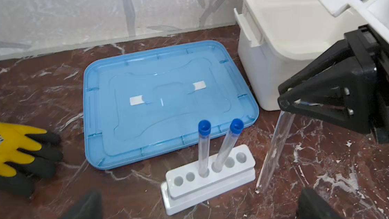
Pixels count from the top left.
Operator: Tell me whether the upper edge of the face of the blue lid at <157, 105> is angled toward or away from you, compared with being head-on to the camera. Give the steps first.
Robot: Normal (right, down, forward): x=0.06, y=-0.56, z=-0.82
Result: away from me
